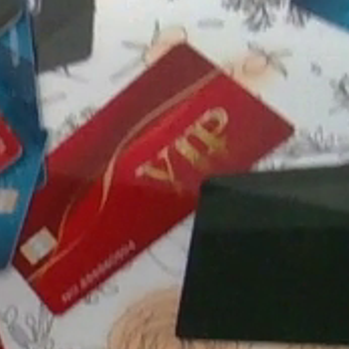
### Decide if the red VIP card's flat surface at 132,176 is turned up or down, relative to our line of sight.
Up

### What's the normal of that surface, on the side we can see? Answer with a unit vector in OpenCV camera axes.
x=-0.27, y=-0.45, z=-0.85

